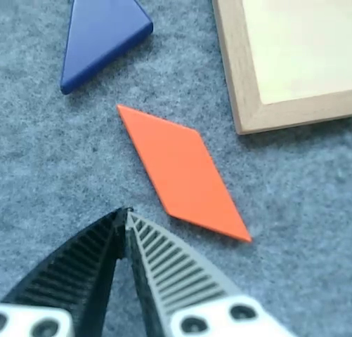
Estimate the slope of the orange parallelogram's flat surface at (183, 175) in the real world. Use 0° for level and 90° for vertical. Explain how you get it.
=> Normal (right, down, forward): [0.07, -0.05, -1.00]
Up: [0.05, -0.03, -1.00]
Result: 2 degrees.
